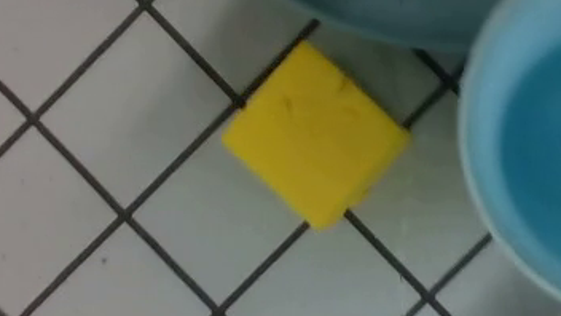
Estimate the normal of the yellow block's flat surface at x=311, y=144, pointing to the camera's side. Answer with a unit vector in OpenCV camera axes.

[-0.24, -0.02, -0.97]

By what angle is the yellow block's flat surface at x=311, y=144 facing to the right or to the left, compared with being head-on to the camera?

12° left

